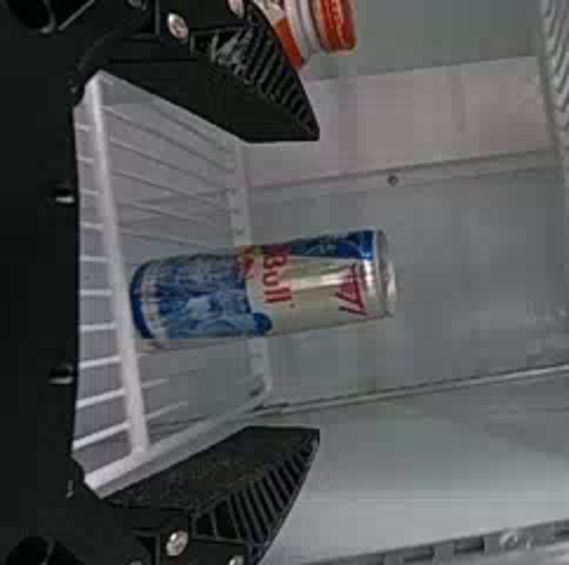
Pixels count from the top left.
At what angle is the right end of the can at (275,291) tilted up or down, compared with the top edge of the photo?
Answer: 8 degrees up
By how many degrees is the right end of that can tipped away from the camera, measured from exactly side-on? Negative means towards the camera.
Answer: -22
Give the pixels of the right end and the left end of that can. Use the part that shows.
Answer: (393,274) and (134,311)
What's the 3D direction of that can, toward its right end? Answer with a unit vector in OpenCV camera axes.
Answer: (0.93, -0.14, -0.35)
